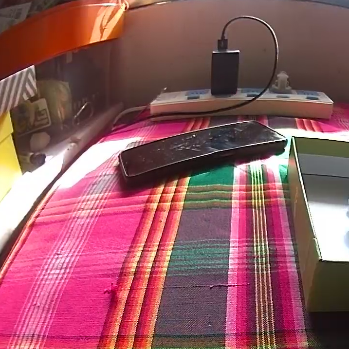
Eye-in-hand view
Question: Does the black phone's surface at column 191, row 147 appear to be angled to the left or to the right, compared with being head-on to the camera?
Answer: Left

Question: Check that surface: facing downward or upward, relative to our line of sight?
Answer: Up

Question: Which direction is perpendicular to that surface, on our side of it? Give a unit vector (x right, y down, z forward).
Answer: (-0.14, -0.88, -0.45)

